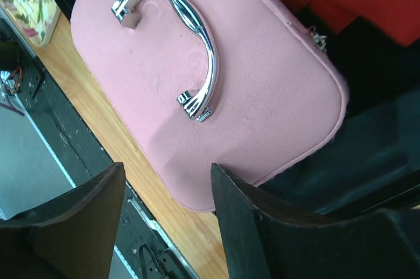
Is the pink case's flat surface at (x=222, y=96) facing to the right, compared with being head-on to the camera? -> no
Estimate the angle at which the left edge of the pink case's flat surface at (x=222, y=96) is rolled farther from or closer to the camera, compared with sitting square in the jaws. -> farther from the camera by 34°
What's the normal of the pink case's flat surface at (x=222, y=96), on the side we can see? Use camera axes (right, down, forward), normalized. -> [-0.45, 0.20, -0.87]
